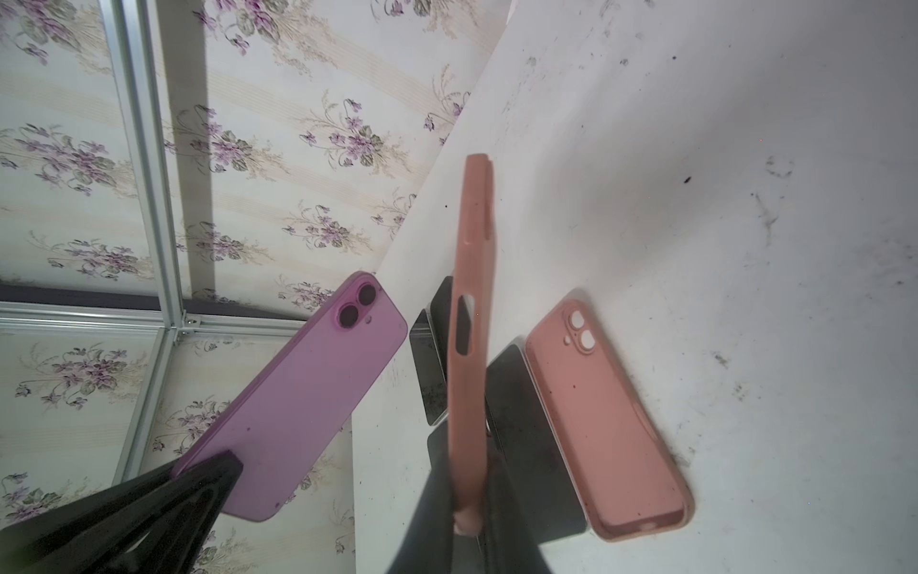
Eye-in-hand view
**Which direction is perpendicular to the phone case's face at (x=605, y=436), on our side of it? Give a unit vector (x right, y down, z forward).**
x=-0.85, y=-0.12, z=-0.52

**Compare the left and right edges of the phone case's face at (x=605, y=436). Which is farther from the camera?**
The left edge

